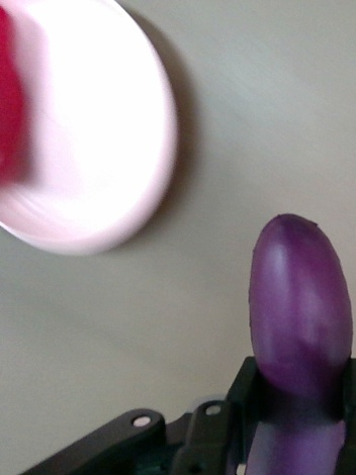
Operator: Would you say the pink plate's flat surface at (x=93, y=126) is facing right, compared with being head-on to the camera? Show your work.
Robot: Normal (right, down, forward): x=-0.53, y=0.15, z=-0.84
Result: no
